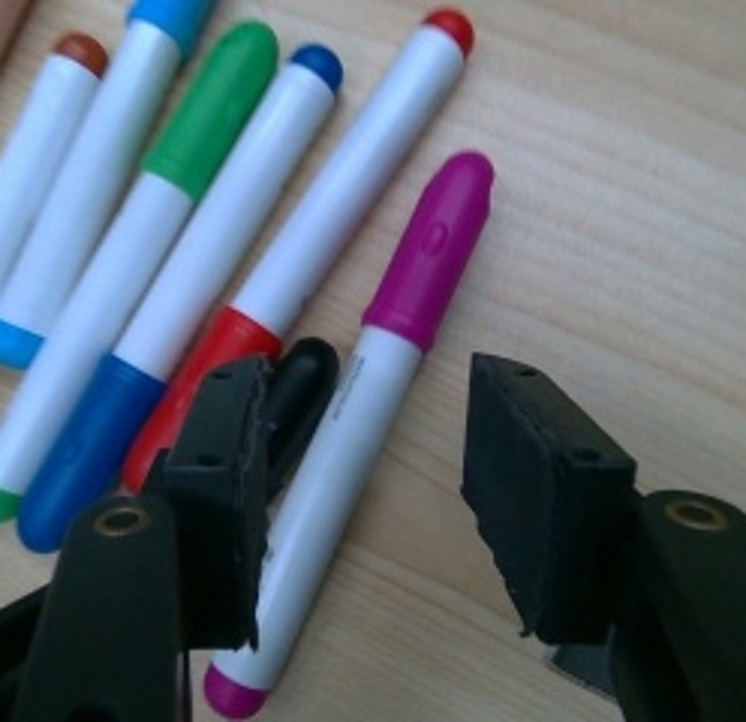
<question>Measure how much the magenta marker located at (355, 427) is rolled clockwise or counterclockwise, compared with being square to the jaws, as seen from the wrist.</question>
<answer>25 deg CW.</answer>
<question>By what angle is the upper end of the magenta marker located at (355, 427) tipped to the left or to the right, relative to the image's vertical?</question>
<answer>23 deg right.</answer>
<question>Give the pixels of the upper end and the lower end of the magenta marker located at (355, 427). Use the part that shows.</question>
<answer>(473, 152) and (230, 717)</answer>
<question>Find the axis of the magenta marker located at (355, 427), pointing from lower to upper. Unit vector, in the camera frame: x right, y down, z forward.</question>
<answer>(0.39, -0.91, 0.13)</answer>
